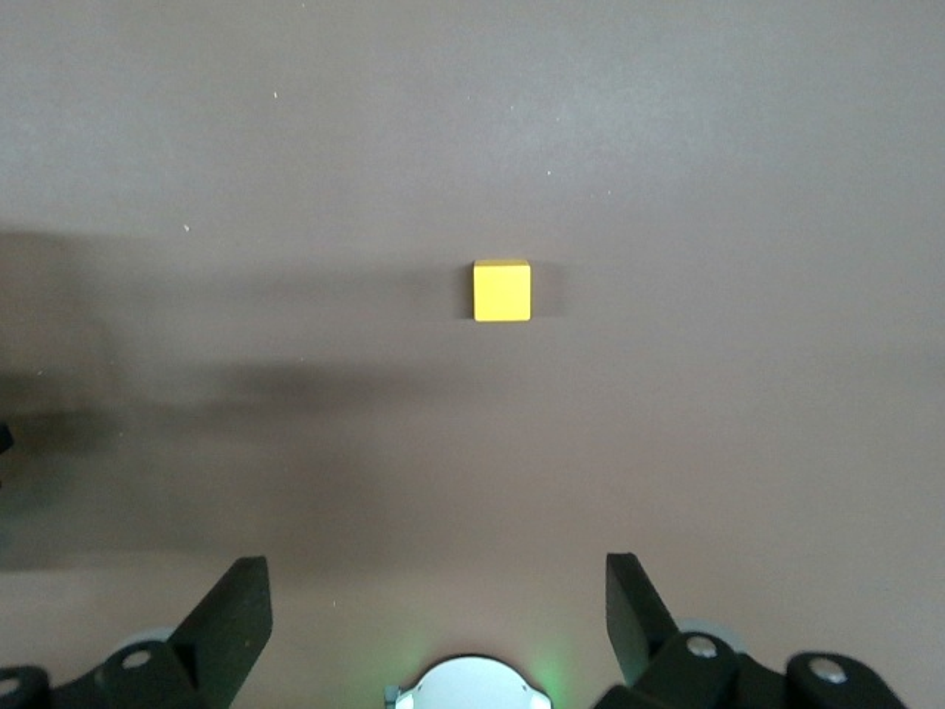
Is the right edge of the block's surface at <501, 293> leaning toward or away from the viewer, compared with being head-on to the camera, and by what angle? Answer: Toward by 4 degrees
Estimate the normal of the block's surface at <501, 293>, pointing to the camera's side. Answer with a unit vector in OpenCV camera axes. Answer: (-0.12, 0.21, -0.97)
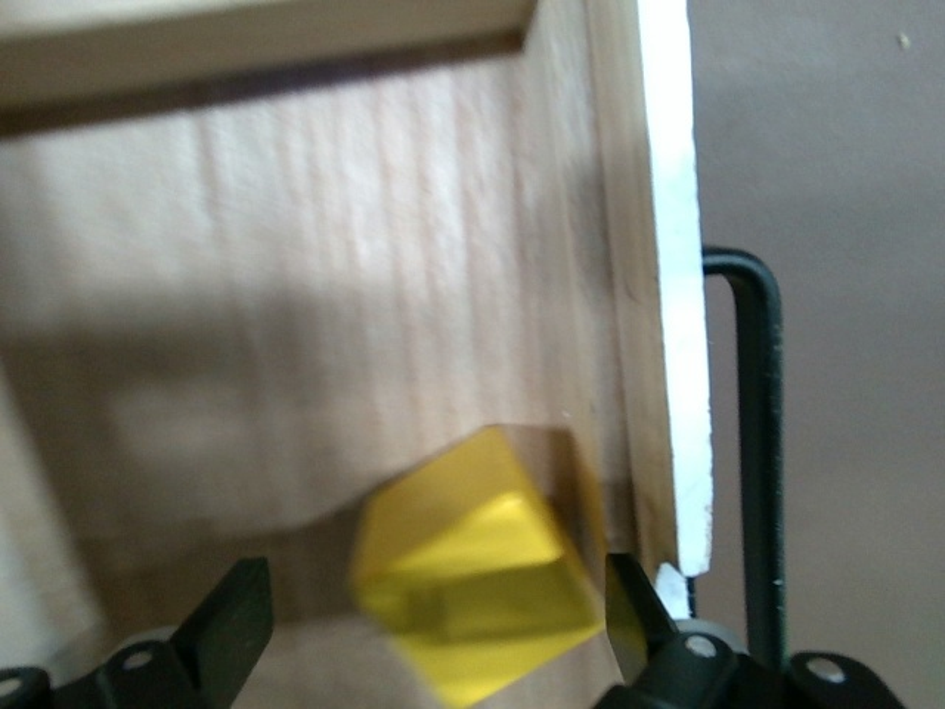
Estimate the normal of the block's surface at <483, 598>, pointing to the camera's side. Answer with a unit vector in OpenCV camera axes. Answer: (-0.01, 0.25, -0.97)
